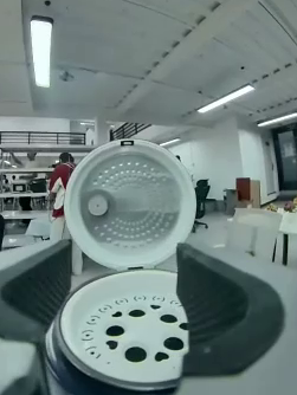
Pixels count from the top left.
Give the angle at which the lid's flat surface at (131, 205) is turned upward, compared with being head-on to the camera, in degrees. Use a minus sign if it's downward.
-5

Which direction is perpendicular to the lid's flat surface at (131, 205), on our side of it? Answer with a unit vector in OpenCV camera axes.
x=0.20, y=0.04, z=-0.98

